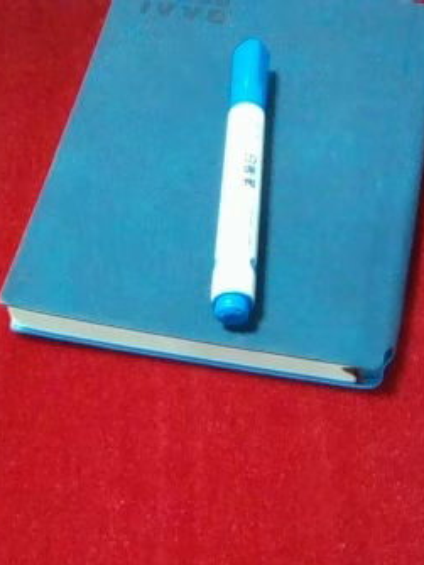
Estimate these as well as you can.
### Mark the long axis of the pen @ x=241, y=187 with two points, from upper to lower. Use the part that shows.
x=251, y=39 and x=232, y=326

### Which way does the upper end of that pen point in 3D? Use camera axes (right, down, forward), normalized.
(0.06, -0.79, 0.60)

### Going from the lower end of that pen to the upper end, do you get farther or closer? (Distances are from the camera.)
farther

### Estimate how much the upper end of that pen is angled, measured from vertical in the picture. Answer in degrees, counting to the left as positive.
-4

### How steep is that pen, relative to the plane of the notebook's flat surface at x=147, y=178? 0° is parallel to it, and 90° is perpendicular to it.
1 deg

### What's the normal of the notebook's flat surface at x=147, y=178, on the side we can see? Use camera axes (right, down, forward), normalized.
(0.01, -0.60, -0.80)

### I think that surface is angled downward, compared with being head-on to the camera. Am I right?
no

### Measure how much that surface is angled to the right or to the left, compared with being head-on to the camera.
3 deg to the left

